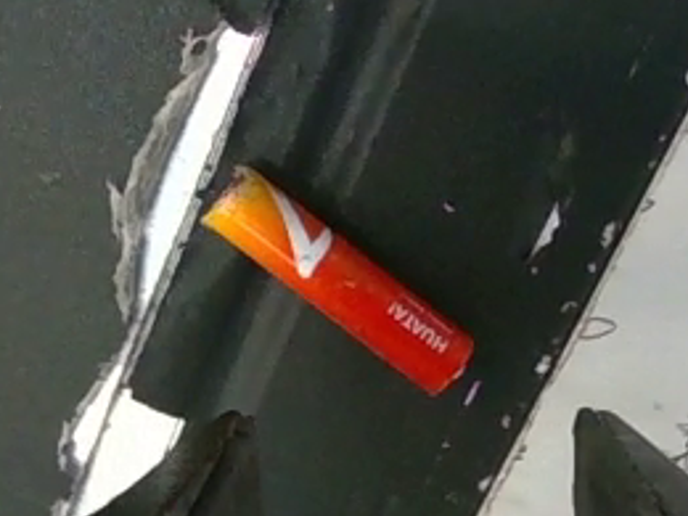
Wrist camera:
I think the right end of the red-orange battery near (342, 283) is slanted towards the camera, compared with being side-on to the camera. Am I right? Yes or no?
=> No
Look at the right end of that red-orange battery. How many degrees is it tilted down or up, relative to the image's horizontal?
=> 39 degrees down
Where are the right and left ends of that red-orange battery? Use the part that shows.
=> (458, 376) and (225, 188)
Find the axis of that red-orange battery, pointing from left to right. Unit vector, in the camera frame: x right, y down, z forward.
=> (0.77, 0.62, 0.16)
